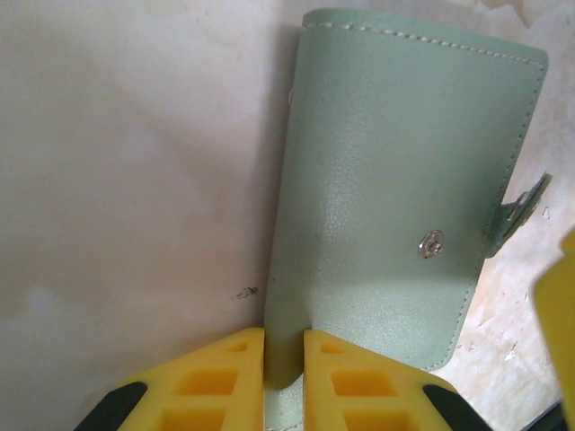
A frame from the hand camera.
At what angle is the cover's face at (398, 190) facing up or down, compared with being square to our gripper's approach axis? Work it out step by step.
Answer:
Normal (right, down, forward): (0.43, 0.34, -0.83)
Fingers: (-0.01, -0.43, 0.90)
Result: up by 3°
